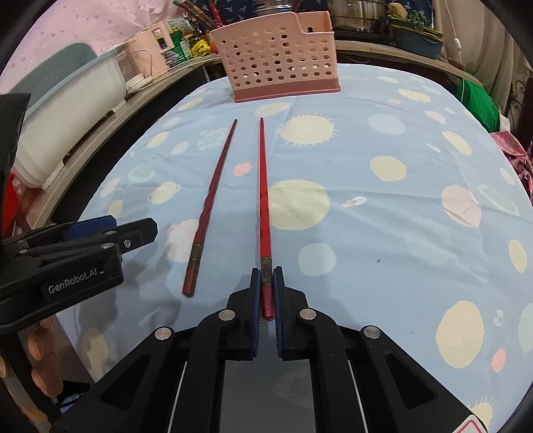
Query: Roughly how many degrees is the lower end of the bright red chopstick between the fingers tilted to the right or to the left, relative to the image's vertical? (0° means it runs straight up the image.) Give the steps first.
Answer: Ends: lower (x=268, y=320); upper (x=261, y=118)
Result: right by 2 deg
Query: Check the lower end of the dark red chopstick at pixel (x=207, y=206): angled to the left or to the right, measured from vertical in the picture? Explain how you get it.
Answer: Ends: lower (x=187, y=296); upper (x=236, y=119)
Result: left
